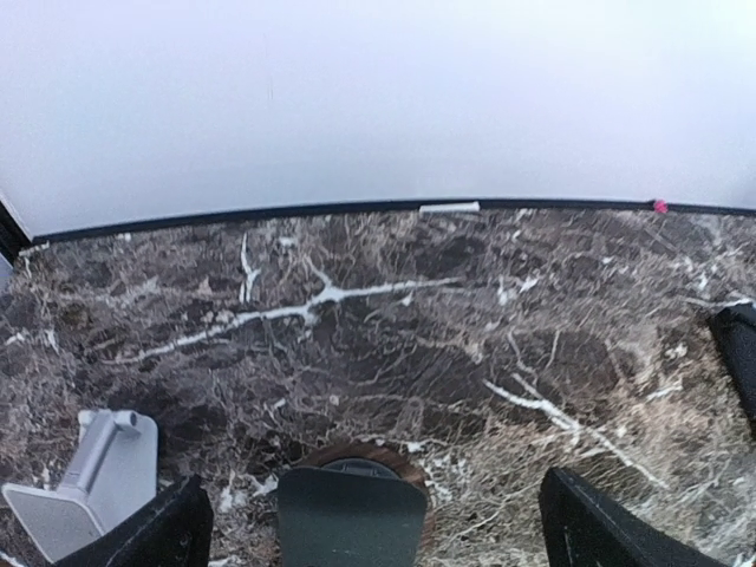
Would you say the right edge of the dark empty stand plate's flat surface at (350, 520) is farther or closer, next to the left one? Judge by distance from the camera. closer
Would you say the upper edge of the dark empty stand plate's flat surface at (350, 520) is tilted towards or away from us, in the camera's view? towards us
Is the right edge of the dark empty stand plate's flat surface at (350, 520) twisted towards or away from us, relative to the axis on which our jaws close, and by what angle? towards us by 8 degrees
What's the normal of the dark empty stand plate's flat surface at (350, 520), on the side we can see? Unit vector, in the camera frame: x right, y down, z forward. (-0.12, 0.19, -0.97)
